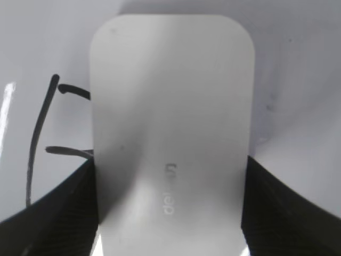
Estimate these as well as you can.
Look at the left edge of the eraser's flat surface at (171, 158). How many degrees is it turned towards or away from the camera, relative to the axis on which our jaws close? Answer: 2° away from the camera
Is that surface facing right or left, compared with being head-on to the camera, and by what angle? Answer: 0°
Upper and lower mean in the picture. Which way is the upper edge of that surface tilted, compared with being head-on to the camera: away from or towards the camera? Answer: towards the camera
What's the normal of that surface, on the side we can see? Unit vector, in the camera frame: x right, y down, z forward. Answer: (-0.01, 0.26, -0.97)
